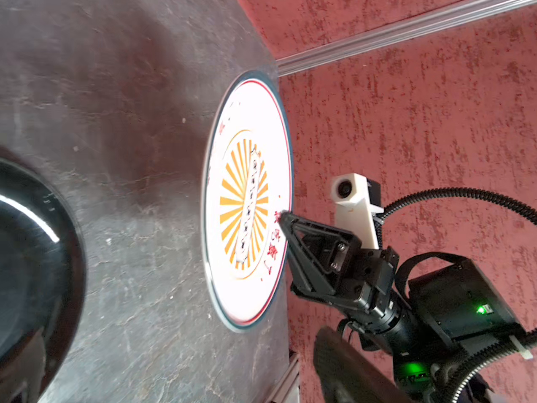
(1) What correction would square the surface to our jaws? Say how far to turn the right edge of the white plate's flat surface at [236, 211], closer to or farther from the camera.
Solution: Turn it 54° closer to the camera.
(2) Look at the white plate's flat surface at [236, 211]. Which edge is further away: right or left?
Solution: The right edge.
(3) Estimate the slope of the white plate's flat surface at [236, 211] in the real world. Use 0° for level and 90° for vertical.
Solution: 5°.
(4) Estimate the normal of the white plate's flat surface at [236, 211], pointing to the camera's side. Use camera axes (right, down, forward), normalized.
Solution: [0.95, 0.04, -0.31]
